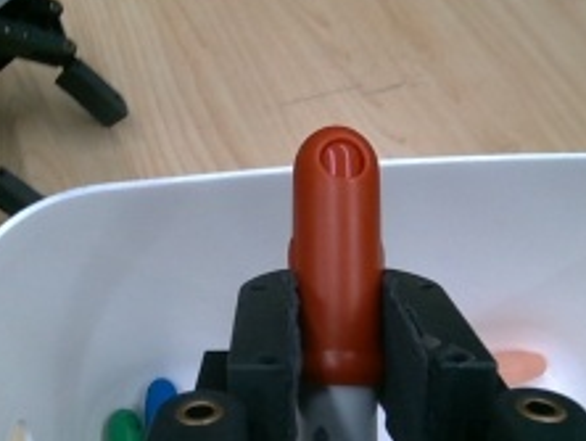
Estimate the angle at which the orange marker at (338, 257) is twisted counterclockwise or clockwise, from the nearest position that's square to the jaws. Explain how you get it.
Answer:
Ends: upper (333, 127); lower (342, 385)
Axis, lower to upper (right, down, forward): (-0.02, -0.95, 0.30)
Fingers: (-0.01, -0.21, 0.98)
Result: 1 degree CCW
